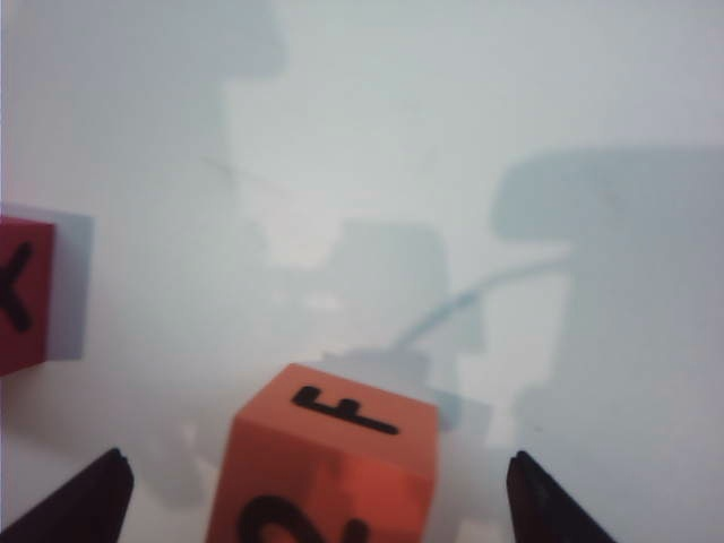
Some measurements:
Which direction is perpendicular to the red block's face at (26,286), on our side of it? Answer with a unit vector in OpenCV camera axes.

[0.98, 0.13, -0.15]

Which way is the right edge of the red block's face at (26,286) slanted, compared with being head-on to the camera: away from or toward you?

away from me

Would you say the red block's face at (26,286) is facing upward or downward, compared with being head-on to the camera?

downward

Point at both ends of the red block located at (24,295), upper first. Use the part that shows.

(28,218) and (21,374)

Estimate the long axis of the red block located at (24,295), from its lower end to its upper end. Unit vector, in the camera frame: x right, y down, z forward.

[0.12, -0.98, -0.13]

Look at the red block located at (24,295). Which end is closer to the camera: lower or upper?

the upper end

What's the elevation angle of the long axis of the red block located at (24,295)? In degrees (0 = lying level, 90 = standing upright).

1 degree

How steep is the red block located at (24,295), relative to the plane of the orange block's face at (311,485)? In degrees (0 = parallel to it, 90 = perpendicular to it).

4 degrees

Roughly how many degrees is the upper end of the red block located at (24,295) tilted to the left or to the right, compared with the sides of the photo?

2 degrees to the right

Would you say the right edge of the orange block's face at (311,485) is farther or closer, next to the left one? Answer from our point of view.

closer

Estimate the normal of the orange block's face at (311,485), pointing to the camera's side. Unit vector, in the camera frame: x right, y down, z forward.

[-0.15, 0.04, -0.99]

